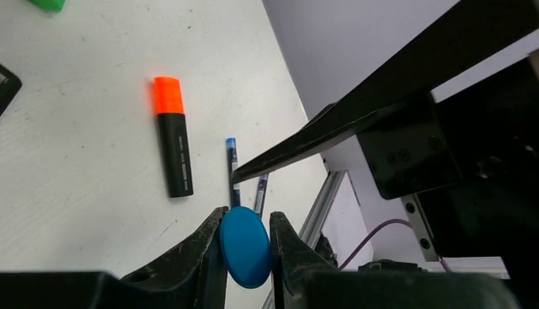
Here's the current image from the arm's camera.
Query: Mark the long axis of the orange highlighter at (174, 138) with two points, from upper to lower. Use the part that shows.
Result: (168, 76) and (179, 197)
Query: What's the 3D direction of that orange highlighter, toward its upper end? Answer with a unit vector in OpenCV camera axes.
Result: x=-0.09, y=-0.99, z=0.06
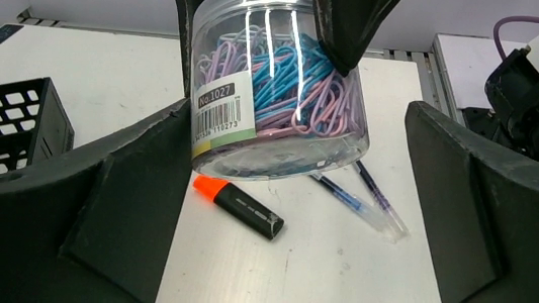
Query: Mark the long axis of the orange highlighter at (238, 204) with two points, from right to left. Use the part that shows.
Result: (279, 231) and (197, 176)
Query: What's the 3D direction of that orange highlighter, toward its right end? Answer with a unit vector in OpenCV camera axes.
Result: x=0.80, y=0.46, z=-0.37
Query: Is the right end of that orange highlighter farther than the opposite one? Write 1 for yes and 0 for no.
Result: 0
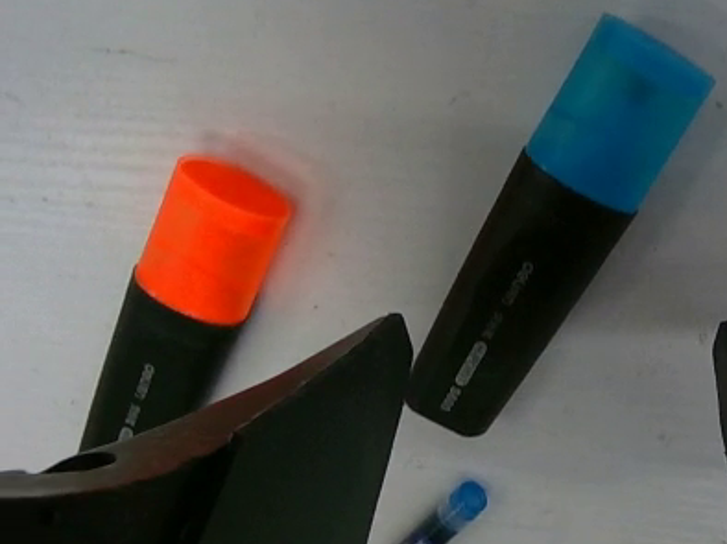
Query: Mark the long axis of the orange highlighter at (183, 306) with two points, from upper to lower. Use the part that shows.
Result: (241, 168) and (121, 458)
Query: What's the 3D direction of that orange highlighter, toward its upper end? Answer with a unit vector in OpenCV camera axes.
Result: x=0.38, y=-0.75, z=-0.54
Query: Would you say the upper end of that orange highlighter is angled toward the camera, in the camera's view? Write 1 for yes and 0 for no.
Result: 1
